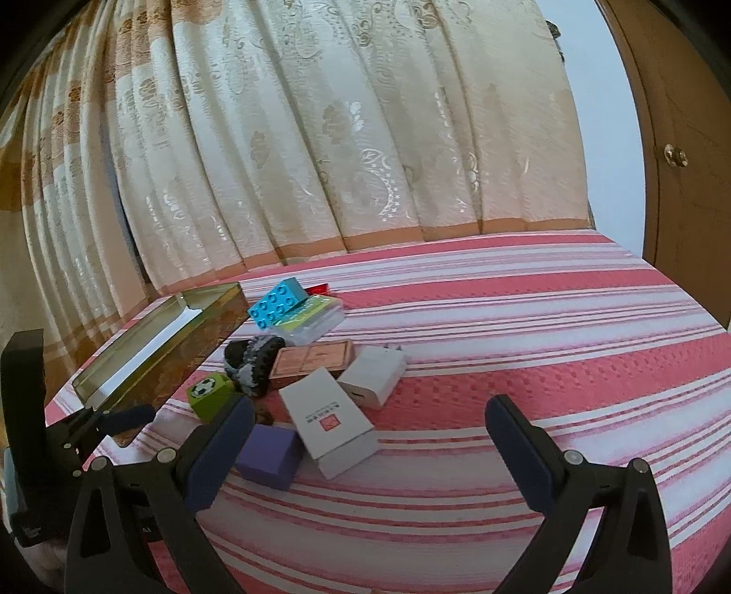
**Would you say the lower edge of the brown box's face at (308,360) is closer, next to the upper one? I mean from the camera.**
Yes

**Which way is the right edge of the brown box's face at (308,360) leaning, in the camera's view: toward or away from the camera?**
Toward

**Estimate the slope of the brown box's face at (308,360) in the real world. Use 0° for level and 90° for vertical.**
3°

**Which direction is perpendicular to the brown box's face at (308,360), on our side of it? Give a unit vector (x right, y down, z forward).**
[-0.23, -0.85, -0.47]

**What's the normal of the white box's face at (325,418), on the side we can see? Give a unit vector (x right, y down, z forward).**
[-0.23, -0.87, -0.43]

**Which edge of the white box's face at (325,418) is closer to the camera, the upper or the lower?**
Lower

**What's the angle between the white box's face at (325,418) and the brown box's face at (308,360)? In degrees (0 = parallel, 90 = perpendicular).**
3°

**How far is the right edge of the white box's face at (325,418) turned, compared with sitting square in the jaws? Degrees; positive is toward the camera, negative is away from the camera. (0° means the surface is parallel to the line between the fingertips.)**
13

